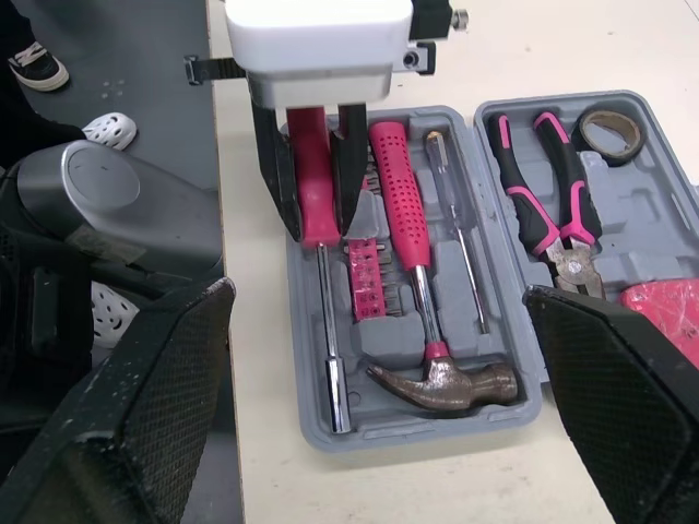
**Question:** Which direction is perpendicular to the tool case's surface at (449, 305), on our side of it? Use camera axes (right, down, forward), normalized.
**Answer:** x=0.02, y=-0.41, z=-0.91

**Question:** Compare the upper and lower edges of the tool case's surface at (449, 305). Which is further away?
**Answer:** Upper

